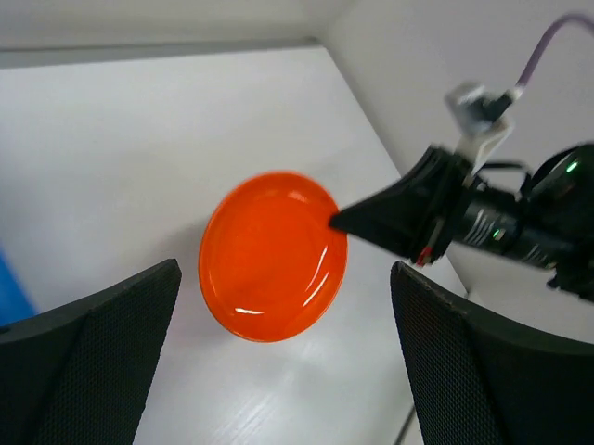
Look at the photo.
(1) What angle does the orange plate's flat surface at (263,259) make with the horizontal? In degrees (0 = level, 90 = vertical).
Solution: 23°
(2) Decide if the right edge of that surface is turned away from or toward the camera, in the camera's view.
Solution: Away
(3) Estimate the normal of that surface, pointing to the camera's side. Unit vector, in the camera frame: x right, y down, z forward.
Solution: x=0.56, y=0.02, z=-0.83
